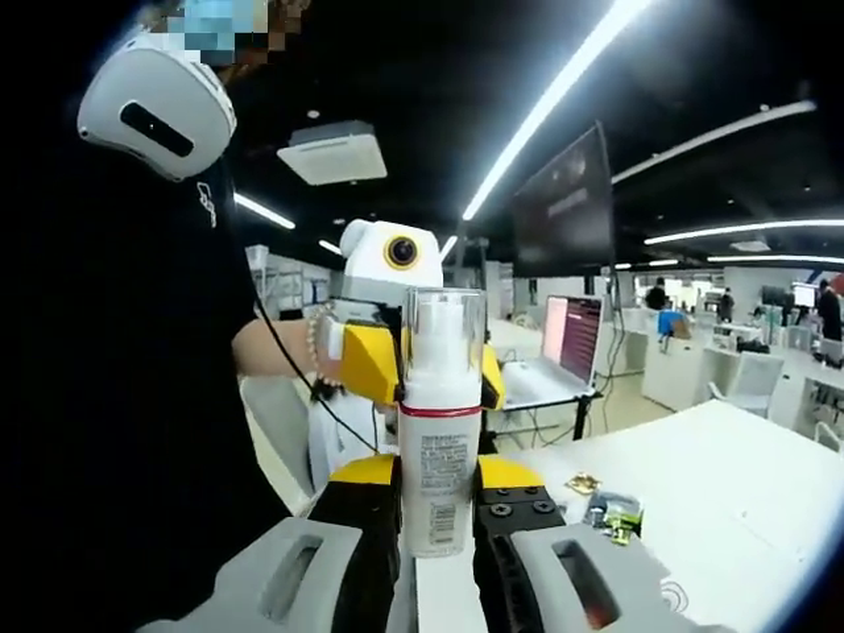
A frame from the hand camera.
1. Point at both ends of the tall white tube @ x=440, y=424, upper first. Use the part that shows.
x=443, y=289 and x=438, y=557
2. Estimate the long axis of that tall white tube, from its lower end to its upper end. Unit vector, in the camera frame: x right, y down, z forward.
x=0.01, y=-1.00, z=-0.01
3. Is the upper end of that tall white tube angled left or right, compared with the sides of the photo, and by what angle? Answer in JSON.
{"direction": "right", "degrees": 1}
